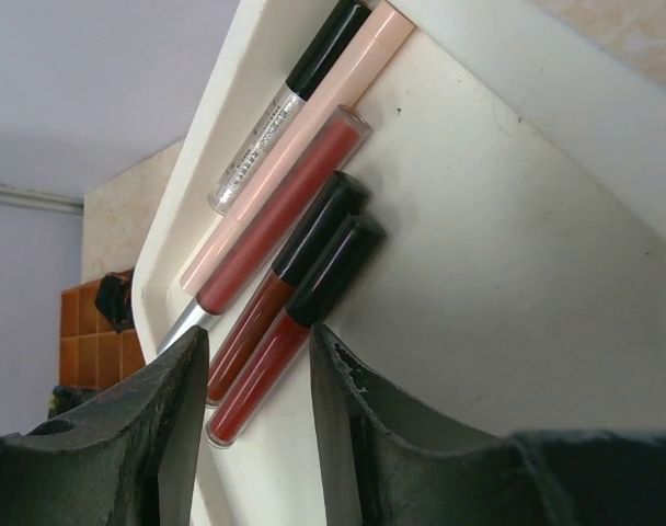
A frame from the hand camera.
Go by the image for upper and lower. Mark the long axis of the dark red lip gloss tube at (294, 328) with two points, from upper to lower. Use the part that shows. (373, 218) and (211, 443)
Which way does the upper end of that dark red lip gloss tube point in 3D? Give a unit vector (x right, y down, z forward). (0.53, -0.76, -0.38)
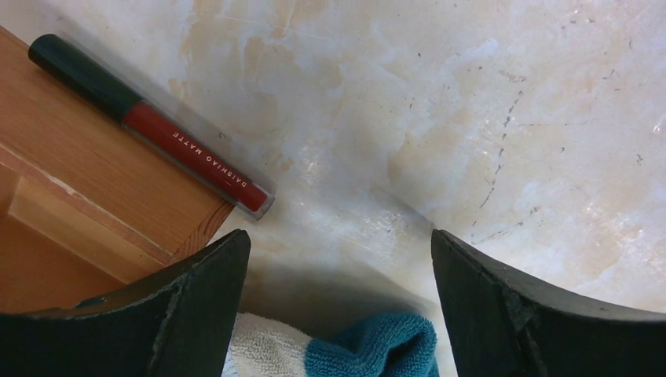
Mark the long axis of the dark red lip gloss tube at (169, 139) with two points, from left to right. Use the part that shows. (36, 40) and (265, 212)
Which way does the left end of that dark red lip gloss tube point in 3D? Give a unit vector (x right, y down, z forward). (-0.76, -0.61, -0.22)
